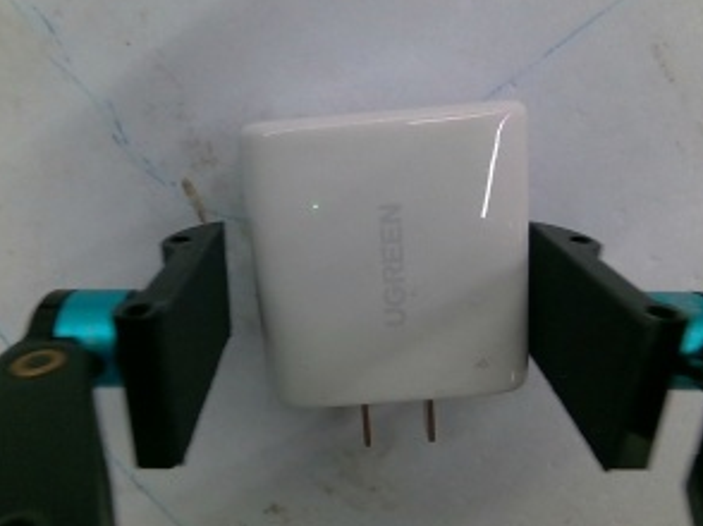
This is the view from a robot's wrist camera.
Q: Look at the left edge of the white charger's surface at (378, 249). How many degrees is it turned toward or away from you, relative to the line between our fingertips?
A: Away by 1°.
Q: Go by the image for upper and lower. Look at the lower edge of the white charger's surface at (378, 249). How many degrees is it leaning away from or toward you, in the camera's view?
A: Away by 12°.
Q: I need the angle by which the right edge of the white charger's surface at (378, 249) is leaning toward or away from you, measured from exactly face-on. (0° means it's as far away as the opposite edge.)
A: Away by 5°.
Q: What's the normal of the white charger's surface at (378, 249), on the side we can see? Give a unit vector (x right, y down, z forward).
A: [0.03, 0.23, -0.97]
